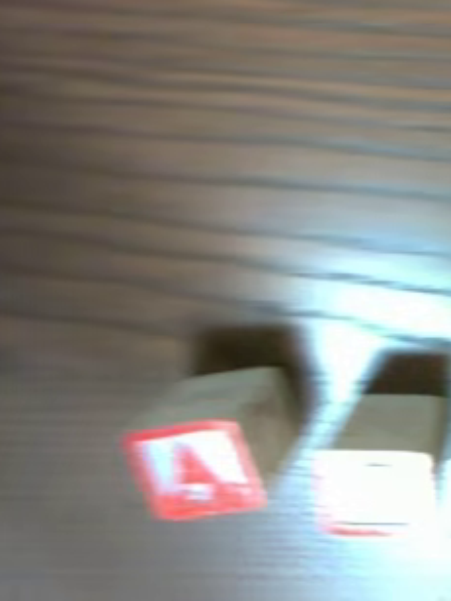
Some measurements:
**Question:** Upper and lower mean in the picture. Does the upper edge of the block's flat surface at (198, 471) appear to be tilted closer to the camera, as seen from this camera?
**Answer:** Yes.

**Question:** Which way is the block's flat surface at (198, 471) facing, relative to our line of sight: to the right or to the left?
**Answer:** To the left.

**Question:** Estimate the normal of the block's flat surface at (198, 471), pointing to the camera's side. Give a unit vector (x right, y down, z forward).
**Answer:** (-0.40, 0.36, -0.85)

